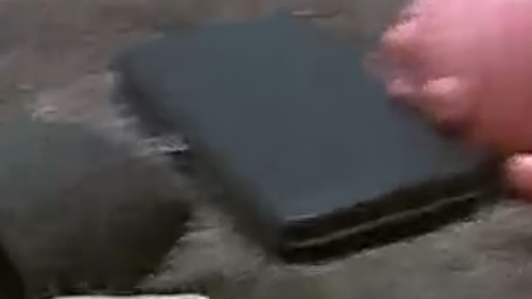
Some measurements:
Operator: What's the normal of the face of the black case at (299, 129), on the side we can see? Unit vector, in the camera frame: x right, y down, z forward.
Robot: x=-0.06, y=-0.87, z=-0.48
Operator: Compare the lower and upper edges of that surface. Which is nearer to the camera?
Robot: The lower edge
